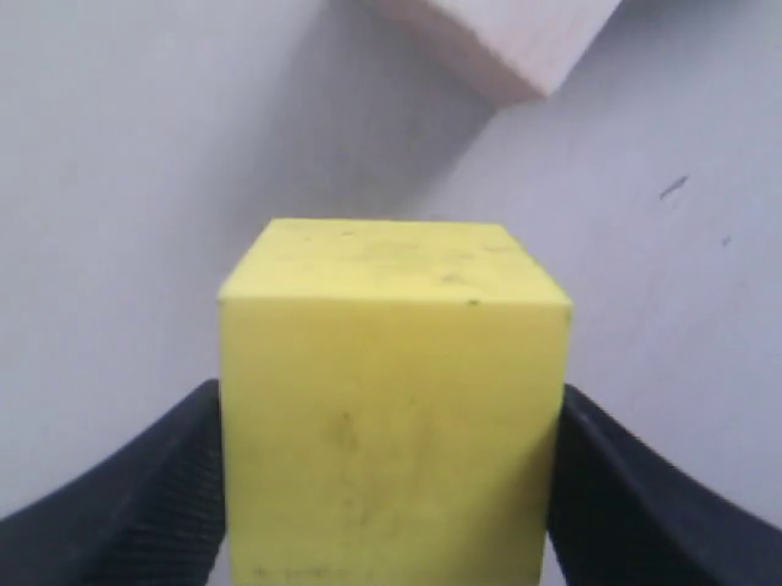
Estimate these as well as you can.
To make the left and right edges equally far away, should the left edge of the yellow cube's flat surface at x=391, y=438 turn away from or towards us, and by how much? turn it away from us by 4 degrees
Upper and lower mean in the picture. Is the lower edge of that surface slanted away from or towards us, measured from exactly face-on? away from us
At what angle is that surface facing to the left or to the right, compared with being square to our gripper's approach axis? to the right by 3 degrees
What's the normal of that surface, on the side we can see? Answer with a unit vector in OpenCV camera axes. x=0.06, y=0.28, z=-0.96
